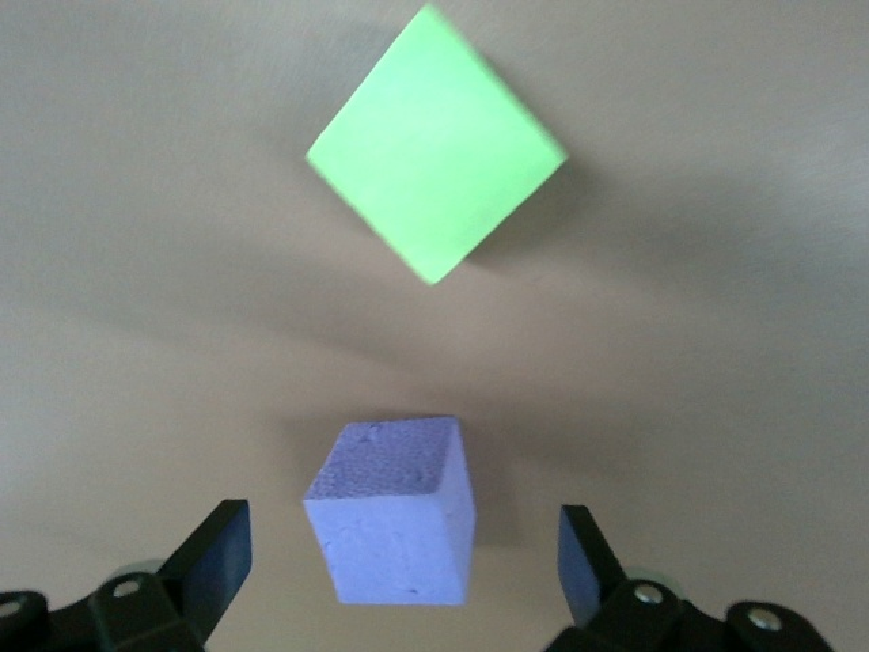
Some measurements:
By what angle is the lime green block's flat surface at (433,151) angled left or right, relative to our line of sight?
Left by 8°.
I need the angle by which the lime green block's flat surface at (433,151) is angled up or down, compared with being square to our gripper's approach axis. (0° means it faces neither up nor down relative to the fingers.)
Down by 16°.
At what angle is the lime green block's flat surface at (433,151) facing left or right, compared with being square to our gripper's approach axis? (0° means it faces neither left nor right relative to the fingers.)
Left by 8°.
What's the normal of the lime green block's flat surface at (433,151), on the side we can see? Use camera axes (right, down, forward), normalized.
(-0.15, 0.34, -0.93)
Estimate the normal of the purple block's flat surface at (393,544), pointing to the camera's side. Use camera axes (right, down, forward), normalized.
(-0.16, 0.34, -0.93)
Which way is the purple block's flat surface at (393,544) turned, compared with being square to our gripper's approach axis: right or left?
Left.
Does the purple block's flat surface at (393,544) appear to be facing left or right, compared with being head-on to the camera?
Left.
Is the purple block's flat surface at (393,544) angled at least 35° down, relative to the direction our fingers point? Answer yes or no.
No.
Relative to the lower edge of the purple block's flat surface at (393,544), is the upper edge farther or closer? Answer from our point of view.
Closer.
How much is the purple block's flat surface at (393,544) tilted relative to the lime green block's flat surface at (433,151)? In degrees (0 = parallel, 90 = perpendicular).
1°.
